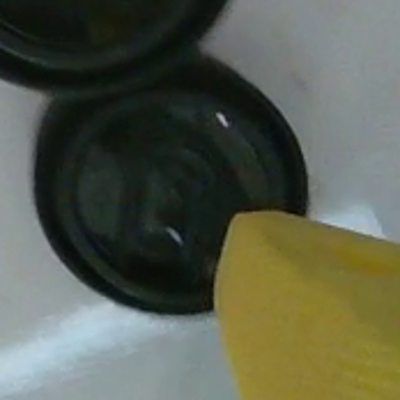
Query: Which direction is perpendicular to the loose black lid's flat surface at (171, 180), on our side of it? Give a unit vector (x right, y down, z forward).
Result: [0.24, 0.38, -0.89]
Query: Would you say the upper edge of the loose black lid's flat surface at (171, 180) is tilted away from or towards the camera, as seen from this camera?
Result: Towards the camera
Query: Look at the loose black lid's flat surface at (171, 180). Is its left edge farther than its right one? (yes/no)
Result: No
